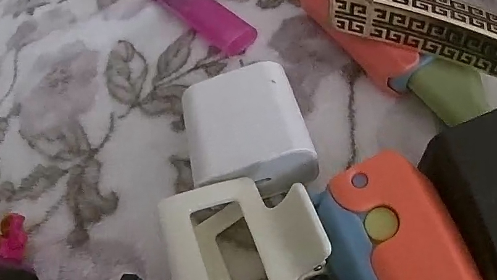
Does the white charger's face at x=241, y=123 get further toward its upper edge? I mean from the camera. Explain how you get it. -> Normal (right, down, forward): x=-0.22, y=-0.50, z=-0.84
Result: Yes
